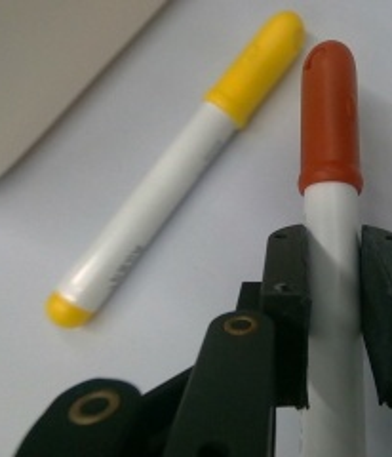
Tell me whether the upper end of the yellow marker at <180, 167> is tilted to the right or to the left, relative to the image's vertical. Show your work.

Ends: upper <298, 17>; lower <57, 325>
Result: right

